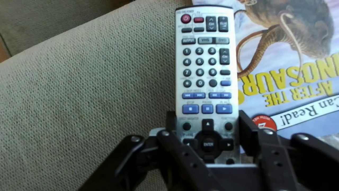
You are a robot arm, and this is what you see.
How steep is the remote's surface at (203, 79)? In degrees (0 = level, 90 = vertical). 3 degrees
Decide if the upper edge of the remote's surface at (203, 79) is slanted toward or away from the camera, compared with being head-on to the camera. away from the camera
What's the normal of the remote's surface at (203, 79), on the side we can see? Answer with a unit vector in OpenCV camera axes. [-0.02, -0.13, -0.99]
